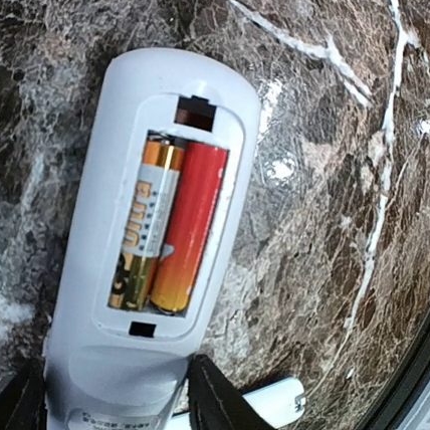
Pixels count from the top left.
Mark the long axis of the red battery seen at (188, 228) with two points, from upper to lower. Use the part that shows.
(205, 144) and (167, 311)
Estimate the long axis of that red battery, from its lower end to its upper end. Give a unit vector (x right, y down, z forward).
[0.22, -0.97, -0.10]
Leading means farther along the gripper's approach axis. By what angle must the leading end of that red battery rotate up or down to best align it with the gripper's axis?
Turn it down by 71 degrees
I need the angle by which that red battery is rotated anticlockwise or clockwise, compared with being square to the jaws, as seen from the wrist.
Clockwise by 13 degrees
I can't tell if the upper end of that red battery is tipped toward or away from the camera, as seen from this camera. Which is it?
Toward
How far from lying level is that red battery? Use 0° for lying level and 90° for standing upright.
1 degree
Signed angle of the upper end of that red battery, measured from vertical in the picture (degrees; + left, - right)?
-13
